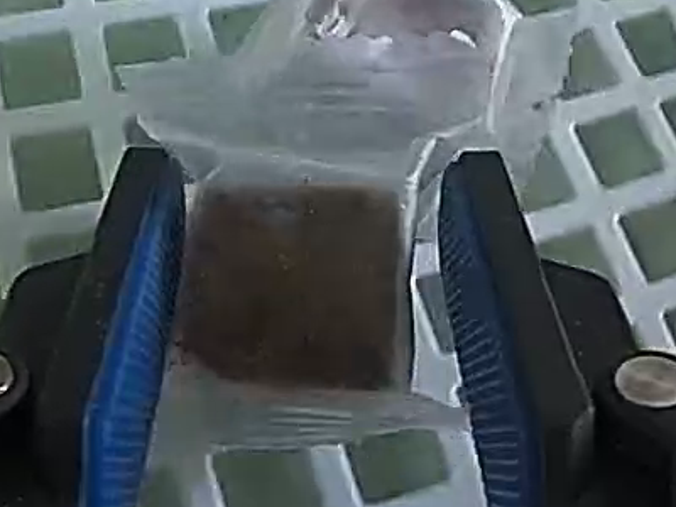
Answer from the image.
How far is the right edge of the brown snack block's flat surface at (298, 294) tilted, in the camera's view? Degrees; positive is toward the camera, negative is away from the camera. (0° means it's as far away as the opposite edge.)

2

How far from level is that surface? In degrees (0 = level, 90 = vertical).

23°

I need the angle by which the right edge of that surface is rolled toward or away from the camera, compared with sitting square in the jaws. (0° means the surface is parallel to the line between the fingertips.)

2° toward

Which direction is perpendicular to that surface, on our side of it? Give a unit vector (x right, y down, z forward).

x=0.01, y=-0.03, z=-1.00

